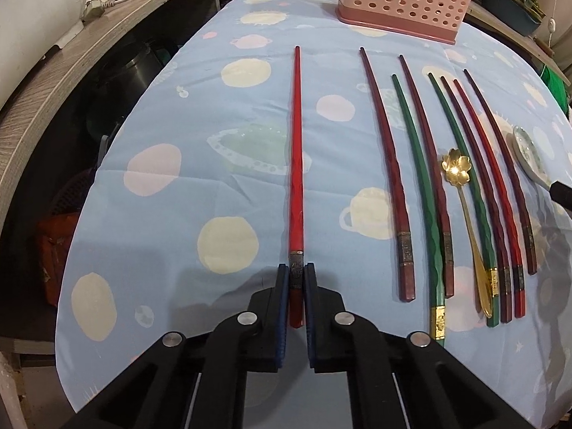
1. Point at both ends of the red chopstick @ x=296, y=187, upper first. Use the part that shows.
x=297, y=46 and x=295, y=328
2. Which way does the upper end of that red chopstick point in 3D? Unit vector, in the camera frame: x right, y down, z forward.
(0.02, -0.93, 0.38)
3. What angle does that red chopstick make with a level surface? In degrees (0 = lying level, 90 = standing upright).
0 degrees
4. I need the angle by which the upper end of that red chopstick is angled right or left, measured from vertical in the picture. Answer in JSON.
{"direction": "none", "degrees": 0}
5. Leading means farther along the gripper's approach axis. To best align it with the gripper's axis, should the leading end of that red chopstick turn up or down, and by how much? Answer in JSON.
{"turn": "down", "degrees": 51}
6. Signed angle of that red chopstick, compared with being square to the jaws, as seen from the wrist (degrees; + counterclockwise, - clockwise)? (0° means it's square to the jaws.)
0
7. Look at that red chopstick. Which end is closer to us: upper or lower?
Lower
